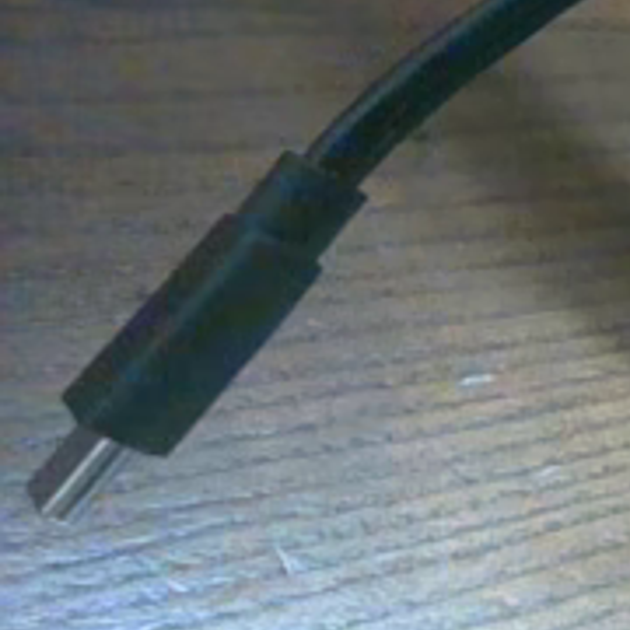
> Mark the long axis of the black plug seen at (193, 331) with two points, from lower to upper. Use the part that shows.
(36, 510) and (328, 172)
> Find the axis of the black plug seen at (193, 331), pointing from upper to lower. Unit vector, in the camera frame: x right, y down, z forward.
[-0.55, 0.83, -0.07]
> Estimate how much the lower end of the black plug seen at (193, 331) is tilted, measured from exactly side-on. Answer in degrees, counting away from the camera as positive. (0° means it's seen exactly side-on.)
-1
